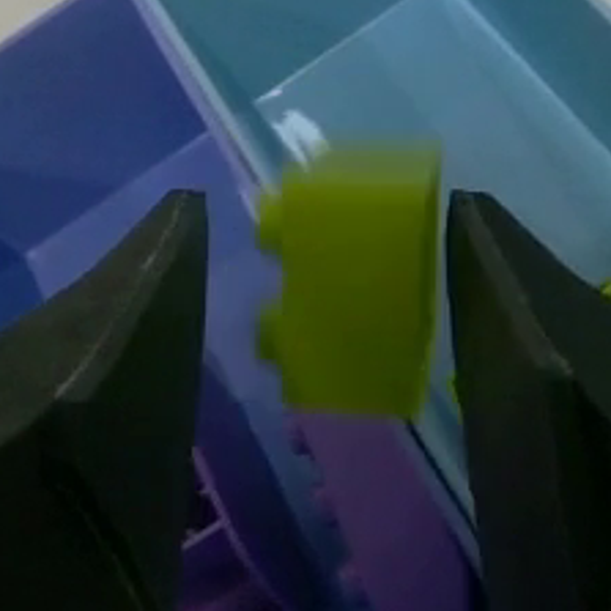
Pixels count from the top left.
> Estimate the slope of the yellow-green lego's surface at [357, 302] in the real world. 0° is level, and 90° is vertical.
37°.
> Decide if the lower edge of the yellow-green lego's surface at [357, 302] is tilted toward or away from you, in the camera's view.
Away.
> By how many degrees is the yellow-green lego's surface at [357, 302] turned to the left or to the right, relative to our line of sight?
8° left.
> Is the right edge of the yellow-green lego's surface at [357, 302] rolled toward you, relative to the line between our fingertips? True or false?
True.
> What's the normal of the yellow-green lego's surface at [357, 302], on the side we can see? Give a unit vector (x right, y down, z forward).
(-0.19, 0.27, -0.94)
